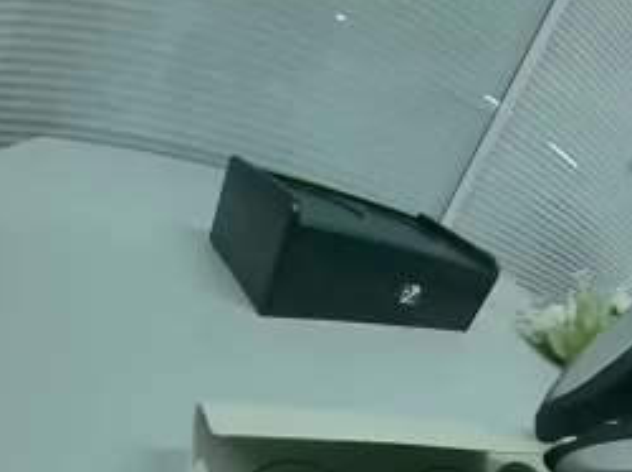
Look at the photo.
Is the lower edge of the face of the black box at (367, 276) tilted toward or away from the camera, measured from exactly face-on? Away.
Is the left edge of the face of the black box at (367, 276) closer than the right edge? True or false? True.
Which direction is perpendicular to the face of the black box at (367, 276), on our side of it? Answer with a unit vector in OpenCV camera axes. (0.43, 0.33, -0.84)
